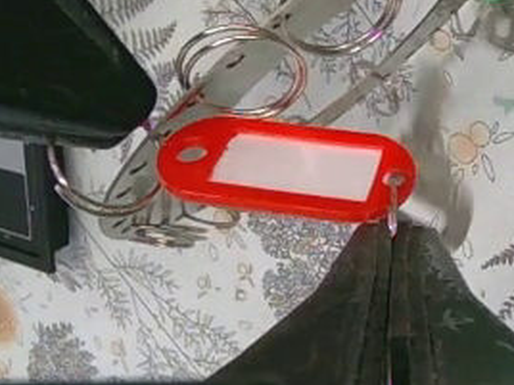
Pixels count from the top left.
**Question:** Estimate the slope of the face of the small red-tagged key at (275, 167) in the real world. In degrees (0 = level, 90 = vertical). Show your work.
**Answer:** Normal (right, down, forward): [-0.20, -0.34, -0.92]
Up: [-0.60, 0.28, -0.75]
Result: 45°

